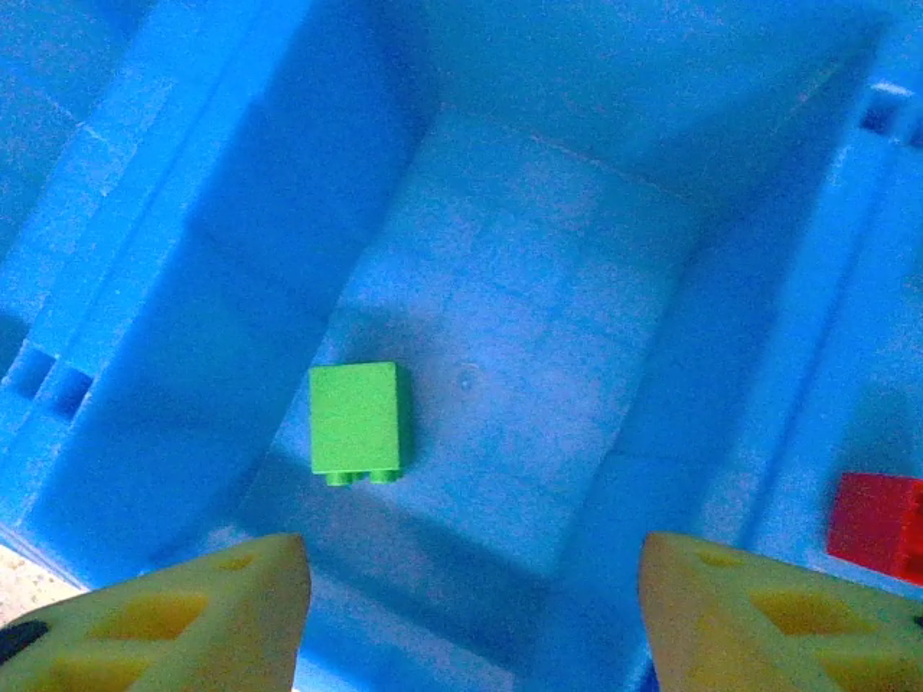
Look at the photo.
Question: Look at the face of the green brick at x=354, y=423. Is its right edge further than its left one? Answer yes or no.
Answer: No

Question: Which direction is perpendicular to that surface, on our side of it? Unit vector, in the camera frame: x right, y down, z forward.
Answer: [-0.08, -0.14, -0.99]

